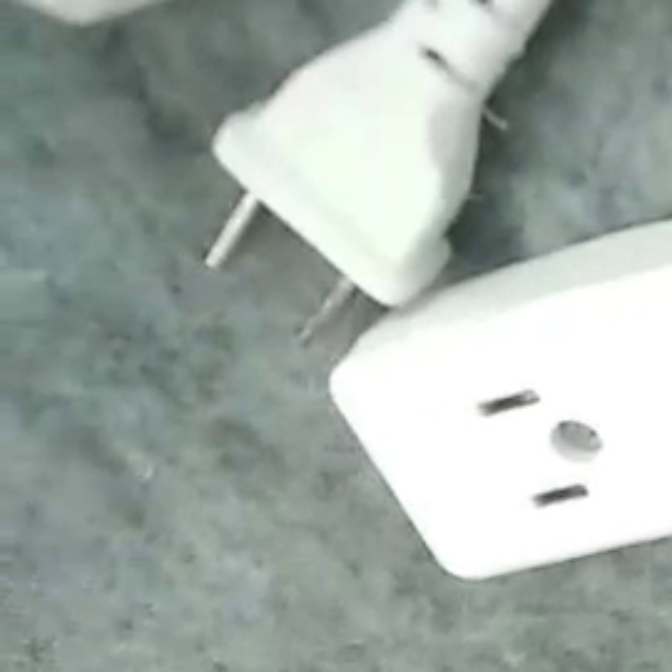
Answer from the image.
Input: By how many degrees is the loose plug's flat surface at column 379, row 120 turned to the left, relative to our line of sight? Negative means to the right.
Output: 26
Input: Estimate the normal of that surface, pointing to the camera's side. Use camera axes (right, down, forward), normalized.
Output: [-0.47, 0.16, -0.87]
